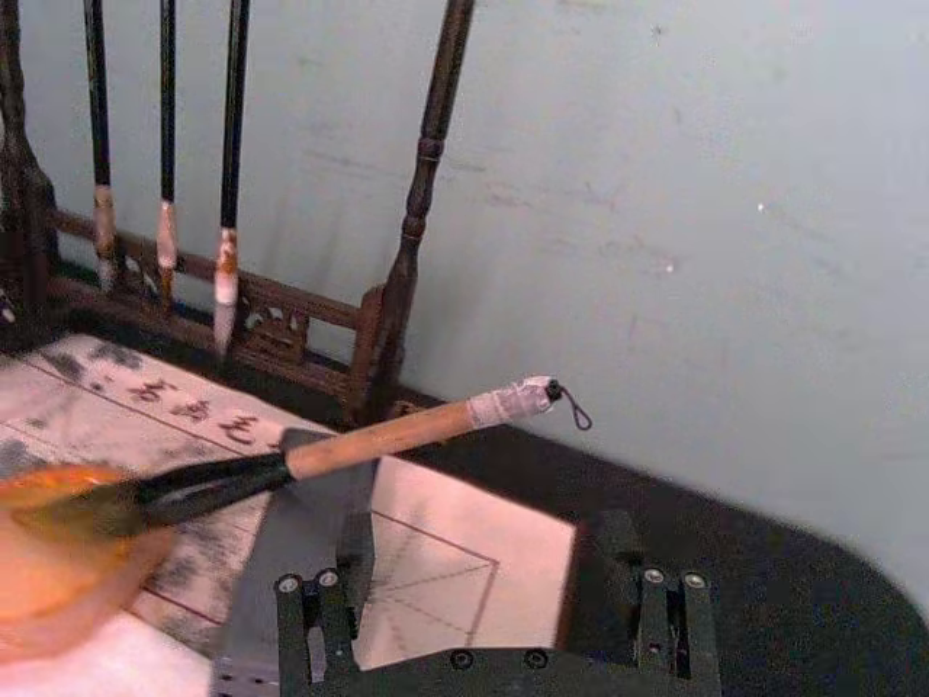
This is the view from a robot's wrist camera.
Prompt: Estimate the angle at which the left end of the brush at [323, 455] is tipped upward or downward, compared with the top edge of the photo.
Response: 15° downward

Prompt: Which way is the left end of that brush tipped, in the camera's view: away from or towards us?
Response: away from us

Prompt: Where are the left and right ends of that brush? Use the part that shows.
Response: [16, 539] and [564, 389]

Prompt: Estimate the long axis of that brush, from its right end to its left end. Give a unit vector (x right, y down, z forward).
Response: (-0.93, 0.28, 0.22)

